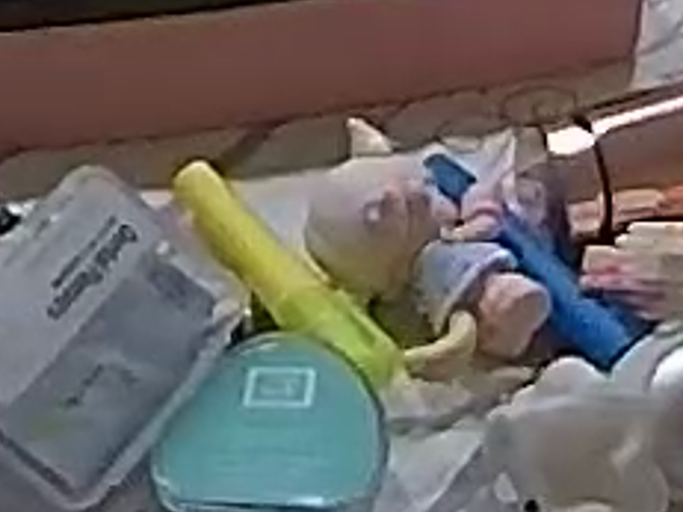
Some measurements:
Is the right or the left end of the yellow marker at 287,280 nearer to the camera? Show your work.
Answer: Ends: right 404,383; left 171,174
Axis, left to right (right, down, forward): [0.56, 0.51, -0.65]
Result: The right end.
